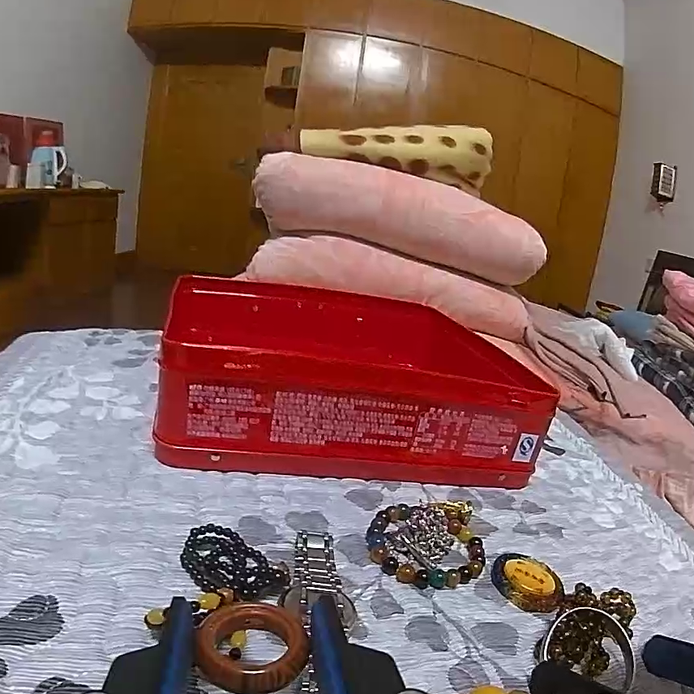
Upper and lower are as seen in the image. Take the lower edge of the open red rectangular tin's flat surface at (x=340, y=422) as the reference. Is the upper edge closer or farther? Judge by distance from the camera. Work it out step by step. Normal (right, down, forward): (0.26, 0.28, -0.92)
Result: Closer
